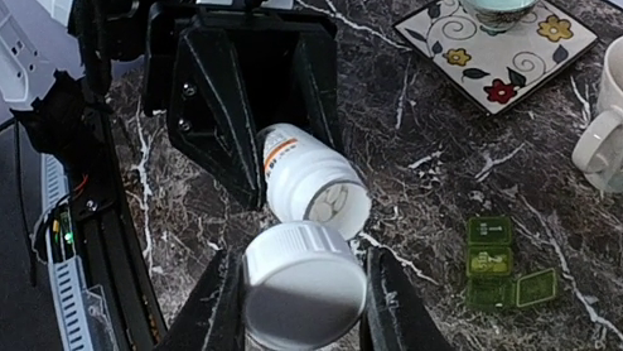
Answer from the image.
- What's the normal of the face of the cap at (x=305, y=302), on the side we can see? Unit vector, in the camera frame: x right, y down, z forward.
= [0.22, 0.39, -0.89]
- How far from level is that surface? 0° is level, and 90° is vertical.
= 61°.
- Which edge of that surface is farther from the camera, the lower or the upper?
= The lower edge.
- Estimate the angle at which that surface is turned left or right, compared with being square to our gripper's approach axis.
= 13° right.
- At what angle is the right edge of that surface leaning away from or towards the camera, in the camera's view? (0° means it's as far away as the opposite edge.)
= 16° away from the camera.
